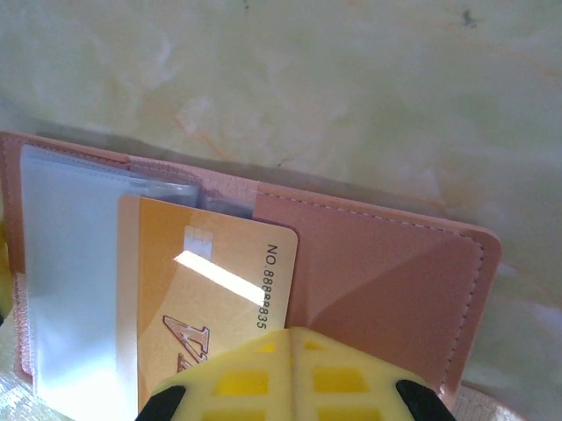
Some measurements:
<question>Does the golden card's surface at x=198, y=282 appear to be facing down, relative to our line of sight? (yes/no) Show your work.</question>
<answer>Normal (right, down, forward): x=-0.30, y=0.18, z=-0.94
Result: Yes.</answer>
